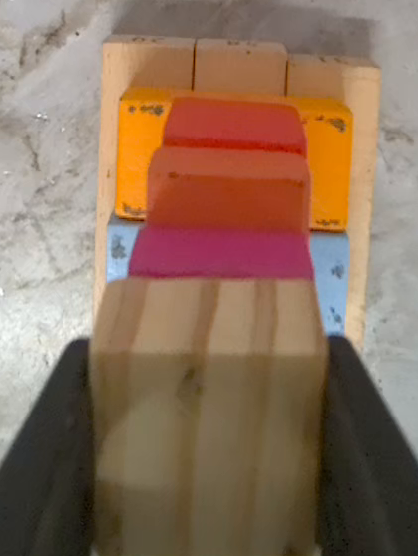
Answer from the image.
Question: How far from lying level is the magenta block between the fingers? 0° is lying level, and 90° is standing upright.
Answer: 1 deg

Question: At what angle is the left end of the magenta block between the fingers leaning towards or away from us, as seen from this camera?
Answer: 0 deg

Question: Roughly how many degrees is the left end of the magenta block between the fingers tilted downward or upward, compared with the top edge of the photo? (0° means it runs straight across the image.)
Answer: Upward by 2 deg

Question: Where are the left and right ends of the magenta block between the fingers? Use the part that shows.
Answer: (129, 251) and (312, 257)

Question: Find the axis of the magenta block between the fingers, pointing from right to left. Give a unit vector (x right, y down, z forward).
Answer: x=-1.00, y=-0.03, z=0.01

